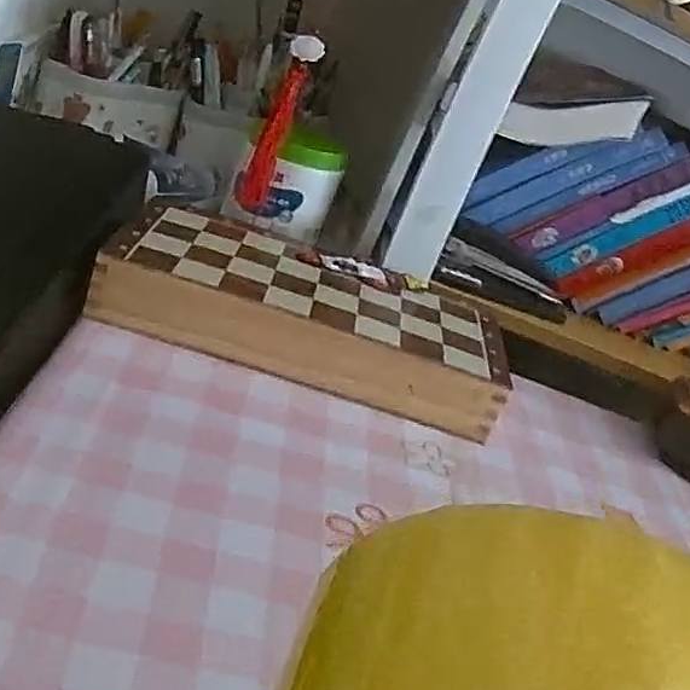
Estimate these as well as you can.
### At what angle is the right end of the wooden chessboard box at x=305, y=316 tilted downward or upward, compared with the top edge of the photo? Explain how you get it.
Ends: right x=507, y=395; left x=103, y=245
Result: 20° down

